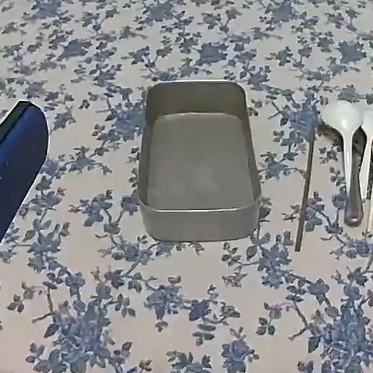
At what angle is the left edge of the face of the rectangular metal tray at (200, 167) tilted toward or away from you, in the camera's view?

2° away

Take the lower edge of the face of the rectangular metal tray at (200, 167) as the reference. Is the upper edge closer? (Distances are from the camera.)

No

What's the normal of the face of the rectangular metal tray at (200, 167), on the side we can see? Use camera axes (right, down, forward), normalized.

[-0.05, -0.63, -0.77]

